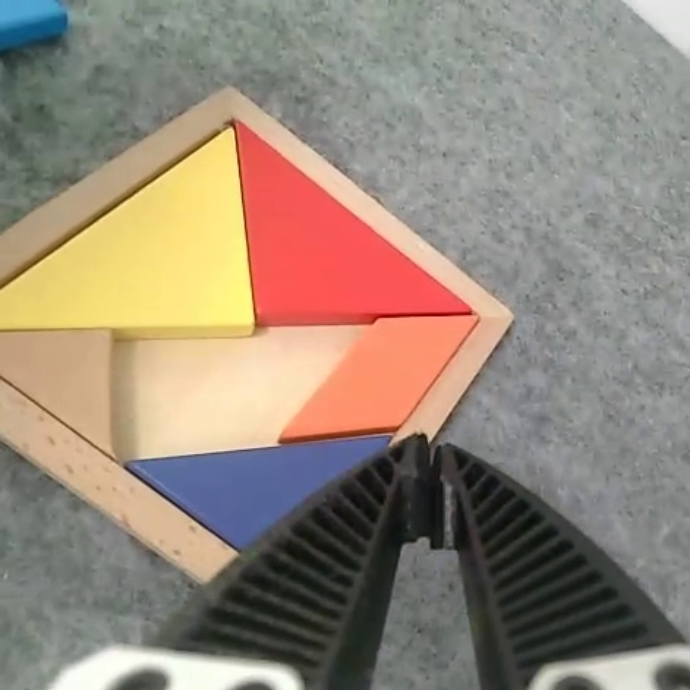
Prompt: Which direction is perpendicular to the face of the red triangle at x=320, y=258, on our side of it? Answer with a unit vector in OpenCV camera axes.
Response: x=0.21, y=-0.41, z=-0.89

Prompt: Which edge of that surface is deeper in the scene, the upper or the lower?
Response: the upper edge

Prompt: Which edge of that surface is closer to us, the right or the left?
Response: the left edge

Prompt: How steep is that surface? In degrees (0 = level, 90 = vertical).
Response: 1 deg

